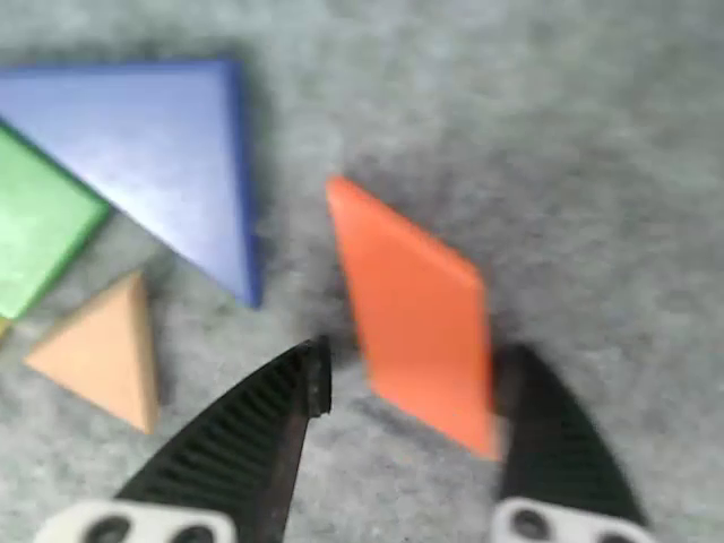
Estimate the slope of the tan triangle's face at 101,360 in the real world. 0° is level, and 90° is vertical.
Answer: 4 degrees.
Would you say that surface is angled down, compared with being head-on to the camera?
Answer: Yes.
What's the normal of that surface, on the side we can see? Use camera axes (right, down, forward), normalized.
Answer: [-0.01, 0.50, -0.87]
